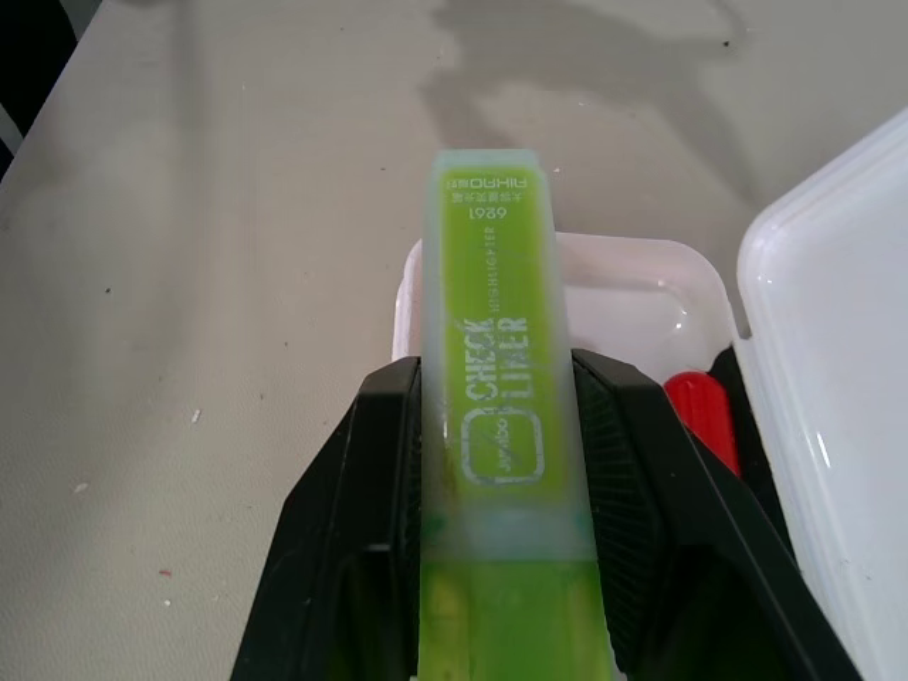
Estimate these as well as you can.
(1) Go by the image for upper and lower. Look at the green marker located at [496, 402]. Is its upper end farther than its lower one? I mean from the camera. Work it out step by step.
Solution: Ends: upper [483, 149]; lower [509, 680]
Axis, lower to upper (right, down, forward): [-0.01, -0.88, 0.48]
Result: yep
